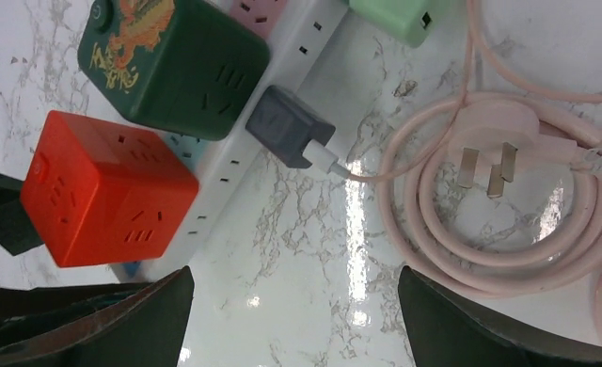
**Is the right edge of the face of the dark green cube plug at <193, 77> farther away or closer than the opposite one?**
Farther away.

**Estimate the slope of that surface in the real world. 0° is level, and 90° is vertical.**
82°.

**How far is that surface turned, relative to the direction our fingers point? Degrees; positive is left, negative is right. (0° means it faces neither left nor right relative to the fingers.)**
-41

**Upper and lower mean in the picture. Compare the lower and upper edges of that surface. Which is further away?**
Lower.

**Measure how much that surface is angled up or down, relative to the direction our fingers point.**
9° down.

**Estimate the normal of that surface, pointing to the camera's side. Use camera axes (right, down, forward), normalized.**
[0.66, 0.59, -0.46]

